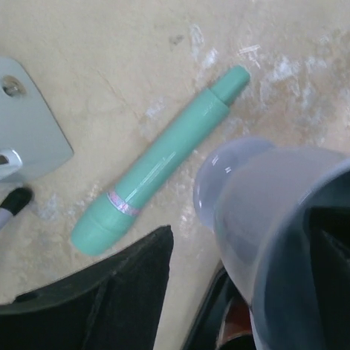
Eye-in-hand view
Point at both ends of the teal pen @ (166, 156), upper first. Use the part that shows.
(245, 69) and (80, 251)
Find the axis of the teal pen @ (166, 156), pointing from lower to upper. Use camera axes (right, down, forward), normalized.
[0.65, -0.73, -0.24]
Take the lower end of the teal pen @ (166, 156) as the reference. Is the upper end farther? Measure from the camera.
no
